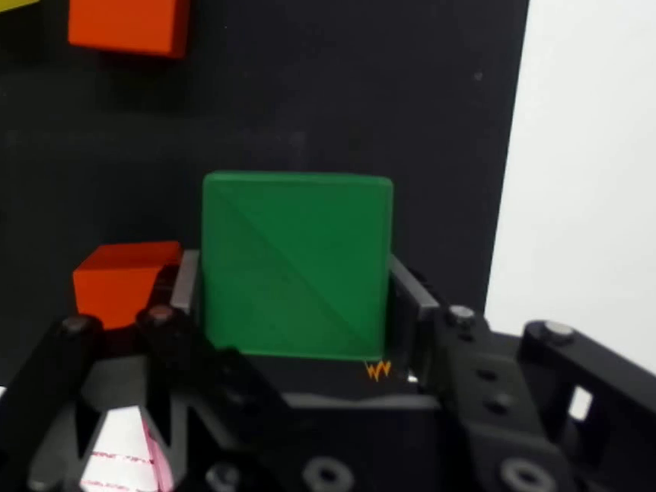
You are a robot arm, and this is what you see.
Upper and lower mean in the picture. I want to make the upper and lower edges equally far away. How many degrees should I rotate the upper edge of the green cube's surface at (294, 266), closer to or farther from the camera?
turn it farther from the camera by 11°

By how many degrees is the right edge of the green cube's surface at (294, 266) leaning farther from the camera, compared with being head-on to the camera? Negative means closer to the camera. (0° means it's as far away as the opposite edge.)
2

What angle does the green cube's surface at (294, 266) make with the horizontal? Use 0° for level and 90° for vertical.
9°

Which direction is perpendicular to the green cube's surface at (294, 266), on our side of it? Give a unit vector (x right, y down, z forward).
[0.09, 0.15, -0.98]

